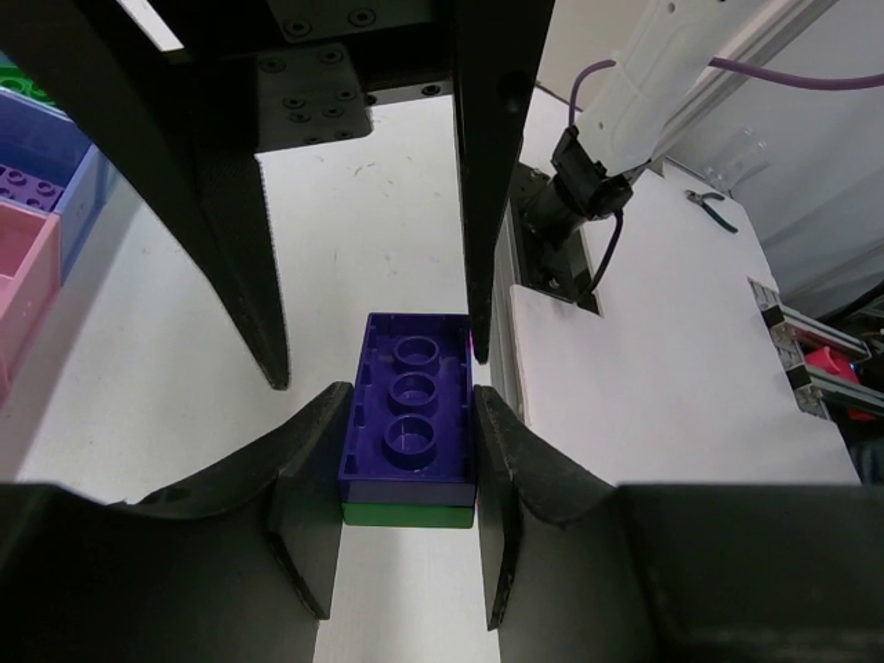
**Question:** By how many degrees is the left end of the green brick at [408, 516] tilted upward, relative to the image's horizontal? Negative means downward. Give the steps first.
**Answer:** Ends: left [342, 514]; right [473, 518]
Result: 2

